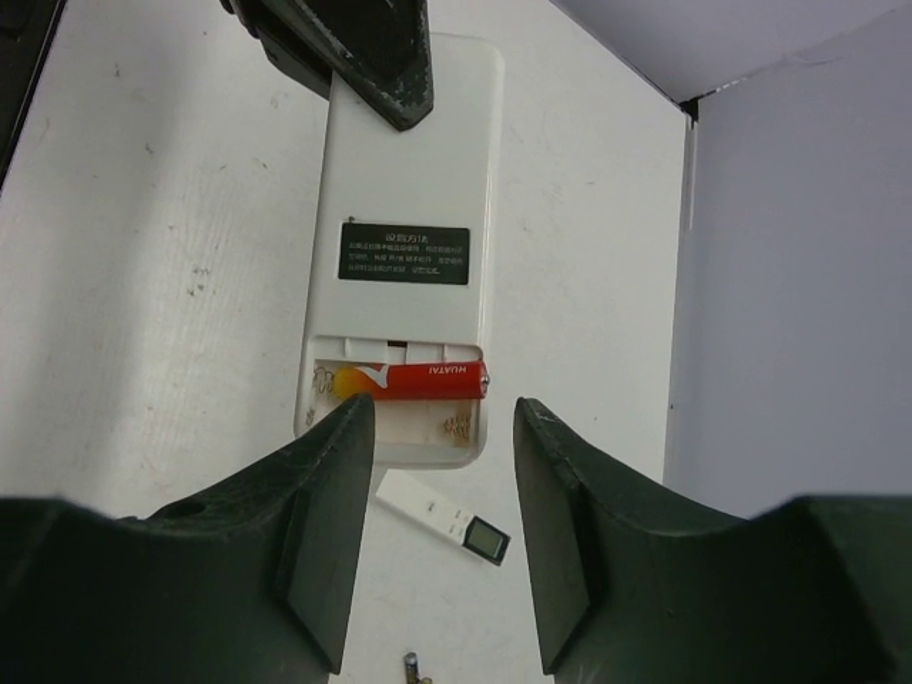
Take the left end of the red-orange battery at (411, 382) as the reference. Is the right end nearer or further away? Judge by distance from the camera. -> nearer
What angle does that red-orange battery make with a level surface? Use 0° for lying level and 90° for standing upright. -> 42 degrees
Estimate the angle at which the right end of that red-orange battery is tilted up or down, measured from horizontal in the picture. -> 0 degrees
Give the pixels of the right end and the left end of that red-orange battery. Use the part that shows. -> (488, 382) and (334, 382)
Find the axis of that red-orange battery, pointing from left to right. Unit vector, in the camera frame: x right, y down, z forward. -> [1.00, 0.00, -0.08]
